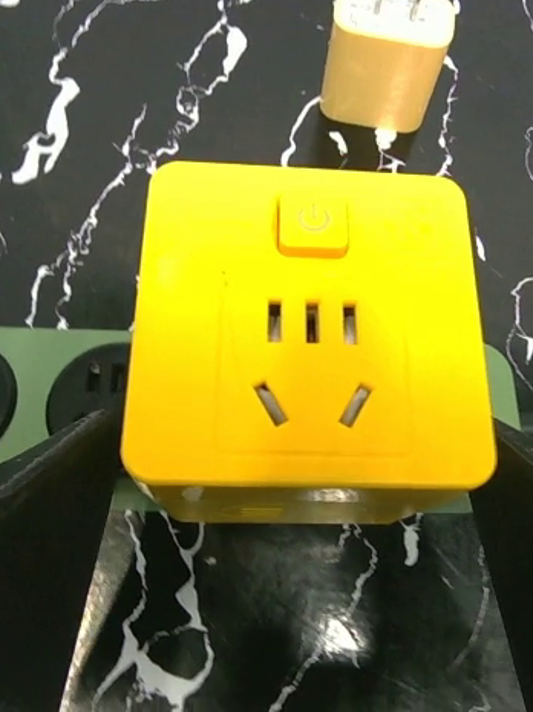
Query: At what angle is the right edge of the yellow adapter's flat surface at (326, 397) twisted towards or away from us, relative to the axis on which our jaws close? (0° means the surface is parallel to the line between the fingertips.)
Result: 4° away
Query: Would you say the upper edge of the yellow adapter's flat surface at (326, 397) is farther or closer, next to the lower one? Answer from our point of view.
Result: farther
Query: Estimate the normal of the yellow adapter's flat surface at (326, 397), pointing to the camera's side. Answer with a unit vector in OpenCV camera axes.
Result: [0.02, -0.30, -0.95]
